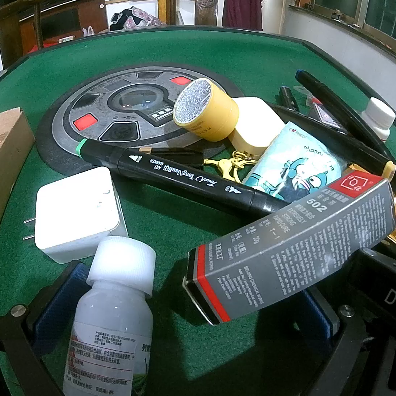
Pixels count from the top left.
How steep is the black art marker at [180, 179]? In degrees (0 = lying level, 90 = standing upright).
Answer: 1°
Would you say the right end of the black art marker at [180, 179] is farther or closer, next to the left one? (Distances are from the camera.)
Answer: closer
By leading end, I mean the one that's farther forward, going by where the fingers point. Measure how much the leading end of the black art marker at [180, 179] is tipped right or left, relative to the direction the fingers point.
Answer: left by 68°
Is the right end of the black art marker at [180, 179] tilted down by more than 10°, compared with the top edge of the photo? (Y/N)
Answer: Y
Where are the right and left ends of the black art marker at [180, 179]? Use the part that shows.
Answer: [283, 216] and [77, 145]
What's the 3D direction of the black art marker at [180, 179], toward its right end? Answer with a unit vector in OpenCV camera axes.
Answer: (0.92, 0.33, -0.21)
